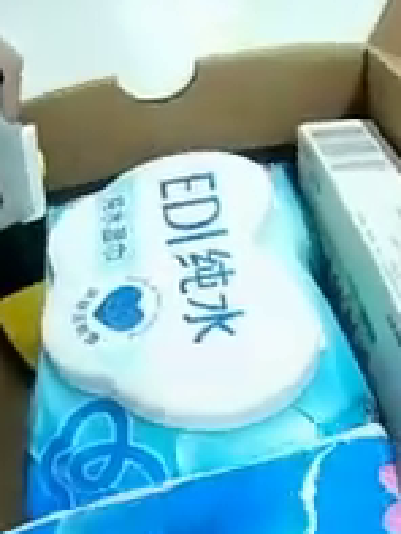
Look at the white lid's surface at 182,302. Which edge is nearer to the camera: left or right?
Right
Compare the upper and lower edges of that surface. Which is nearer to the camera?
Lower
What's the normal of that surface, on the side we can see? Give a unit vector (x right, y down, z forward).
(-0.12, -0.71, -0.69)
